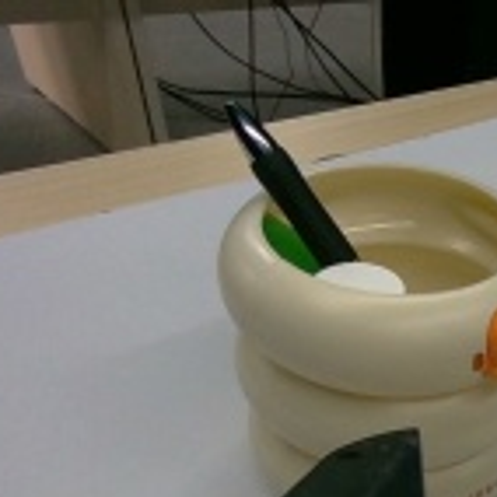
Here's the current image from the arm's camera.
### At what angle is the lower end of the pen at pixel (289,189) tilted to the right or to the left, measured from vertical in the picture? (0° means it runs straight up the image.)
Right by 35 deg

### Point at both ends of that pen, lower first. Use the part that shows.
(343,267) and (229,102)

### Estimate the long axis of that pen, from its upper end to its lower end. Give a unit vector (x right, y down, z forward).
[0.55, 0.84, 0.01]

